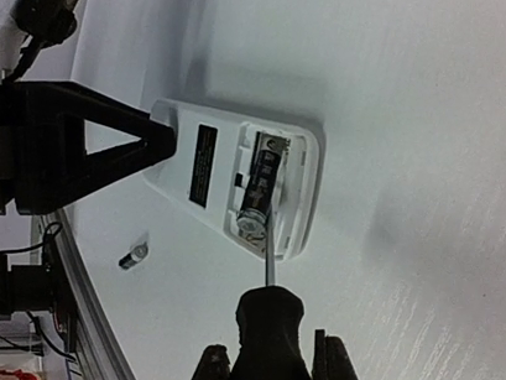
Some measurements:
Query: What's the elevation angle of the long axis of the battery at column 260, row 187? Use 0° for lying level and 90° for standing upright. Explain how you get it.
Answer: Ends: lower column 248, row 240; upper column 272, row 135
Axis, upper to lower (right, down, forward): x=-0.22, y=0.96, z=0.16
Up: x=-0.81, y=-0.03, z=-0.58
Result: 3°
